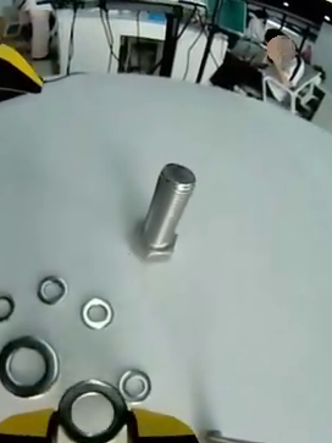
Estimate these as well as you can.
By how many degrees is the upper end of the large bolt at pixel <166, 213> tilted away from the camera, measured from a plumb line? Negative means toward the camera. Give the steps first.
Ends: upper <181, 166>; lower <149, 260>
Axis, lower to upper (right, down, forward): (0.26, -0.69, -0.68)
Up: (0.26, -0.63, -0.73)
Result: 5
